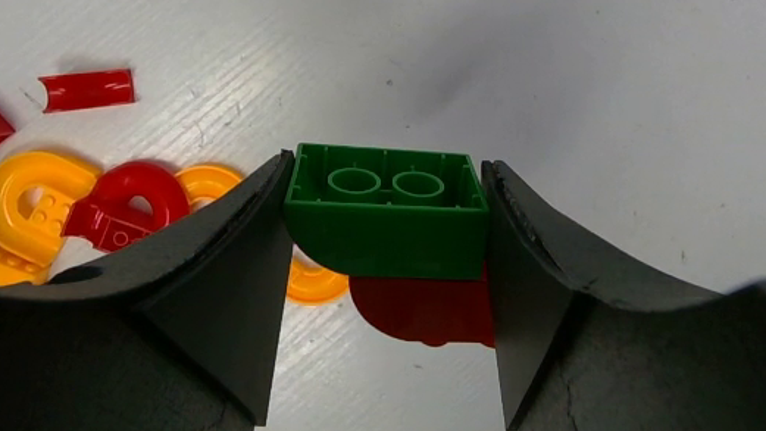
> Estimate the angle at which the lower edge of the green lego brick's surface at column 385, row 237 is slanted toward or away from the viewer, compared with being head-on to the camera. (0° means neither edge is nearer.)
Away by 34°
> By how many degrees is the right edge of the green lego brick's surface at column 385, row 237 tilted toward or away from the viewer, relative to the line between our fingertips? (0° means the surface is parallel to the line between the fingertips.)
Away by 5°
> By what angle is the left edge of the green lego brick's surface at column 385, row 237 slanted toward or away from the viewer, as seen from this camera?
Toward by 2°
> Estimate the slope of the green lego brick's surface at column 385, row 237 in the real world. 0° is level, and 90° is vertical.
17°
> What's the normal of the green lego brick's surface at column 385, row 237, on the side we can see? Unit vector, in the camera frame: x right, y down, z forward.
(0.03, 0.52, -0.85)
